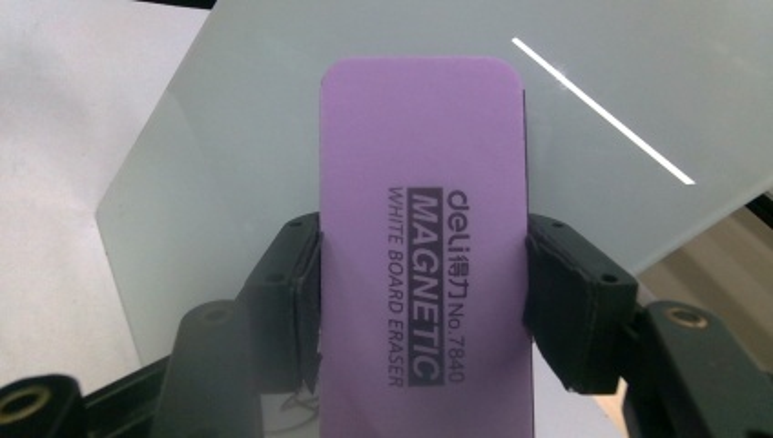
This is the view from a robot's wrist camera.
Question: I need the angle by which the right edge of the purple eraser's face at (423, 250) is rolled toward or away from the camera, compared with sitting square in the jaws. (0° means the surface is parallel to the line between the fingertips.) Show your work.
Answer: Normal (right, down, forward): x=-0.02, y=-0.07, z=-1.00
Line between the fingertips: x=1.00, y=0.01, z=0.01
Result: toward by 2 degrees

